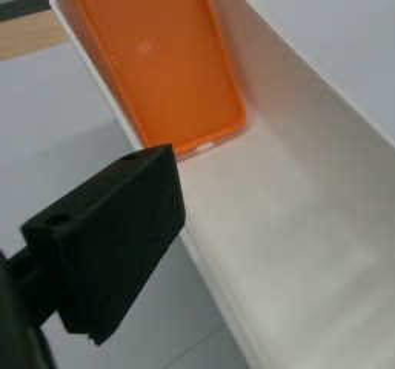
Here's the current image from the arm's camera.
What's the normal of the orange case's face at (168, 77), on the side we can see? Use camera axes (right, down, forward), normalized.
[0.17, 0.34, -0.92]
